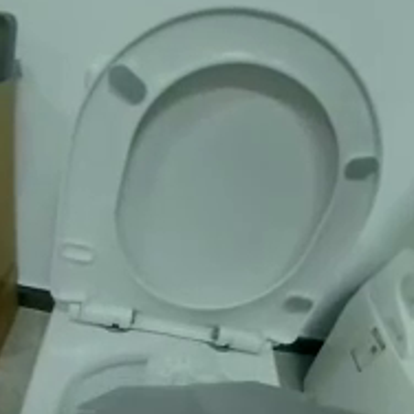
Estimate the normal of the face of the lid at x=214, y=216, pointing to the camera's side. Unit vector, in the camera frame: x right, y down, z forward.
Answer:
x=0.10, y=0.36, z=-0.93
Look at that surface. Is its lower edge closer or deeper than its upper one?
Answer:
deeper
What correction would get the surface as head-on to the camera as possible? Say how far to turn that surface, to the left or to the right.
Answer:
turn it left by 8°
